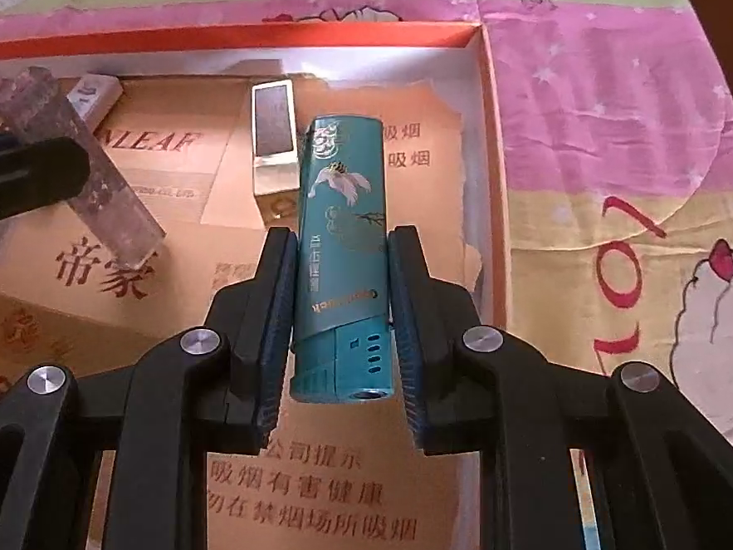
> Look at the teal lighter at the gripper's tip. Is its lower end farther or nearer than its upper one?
Nearer
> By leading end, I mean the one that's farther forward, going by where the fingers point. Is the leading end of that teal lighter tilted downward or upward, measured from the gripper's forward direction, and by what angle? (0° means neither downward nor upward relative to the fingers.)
Up by 36 degrees
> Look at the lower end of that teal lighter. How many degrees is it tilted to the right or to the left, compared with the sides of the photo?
Left by 1 degree
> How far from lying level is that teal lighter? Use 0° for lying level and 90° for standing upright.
3 degrees
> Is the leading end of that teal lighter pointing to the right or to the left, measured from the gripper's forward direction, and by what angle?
Right by 1 degree
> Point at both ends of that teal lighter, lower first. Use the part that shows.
(340,404) and (344,114)
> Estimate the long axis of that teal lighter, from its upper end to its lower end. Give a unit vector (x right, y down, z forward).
x=0.01, y=0.94, z=-0.35
